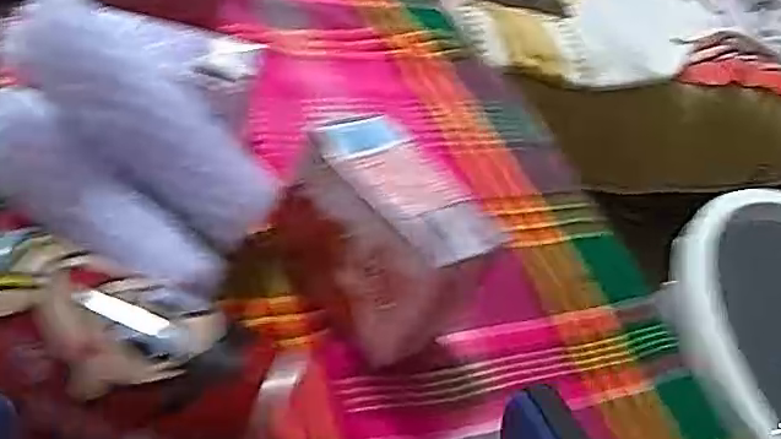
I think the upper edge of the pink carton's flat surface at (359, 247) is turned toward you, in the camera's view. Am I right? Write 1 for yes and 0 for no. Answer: 1
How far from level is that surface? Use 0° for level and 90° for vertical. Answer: 82°
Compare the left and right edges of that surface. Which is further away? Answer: the left edge
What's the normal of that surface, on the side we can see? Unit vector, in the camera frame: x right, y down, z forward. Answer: [-0.68, 0.17, -0.72]
